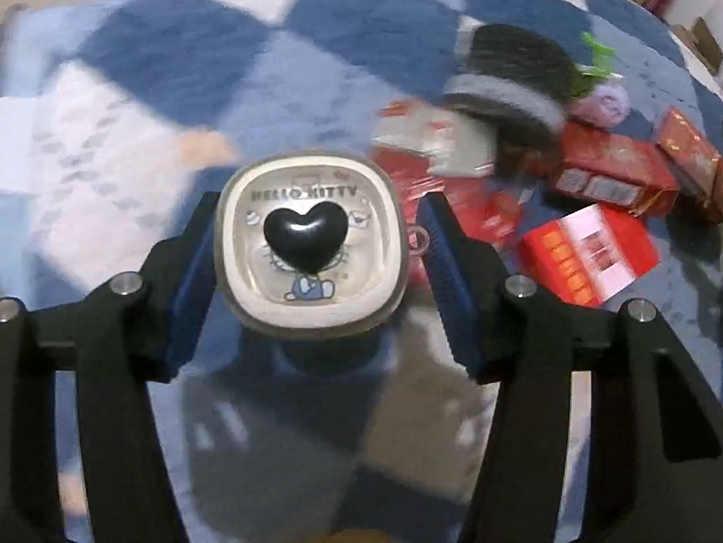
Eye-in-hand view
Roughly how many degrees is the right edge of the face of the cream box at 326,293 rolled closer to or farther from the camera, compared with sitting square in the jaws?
farther by 4 degrees
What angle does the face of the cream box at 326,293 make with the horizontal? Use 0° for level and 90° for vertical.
2 degrees
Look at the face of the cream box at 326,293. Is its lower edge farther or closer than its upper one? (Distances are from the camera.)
closer
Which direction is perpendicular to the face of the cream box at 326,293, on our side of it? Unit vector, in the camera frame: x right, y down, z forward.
(0.16, -0.24, -0.96)
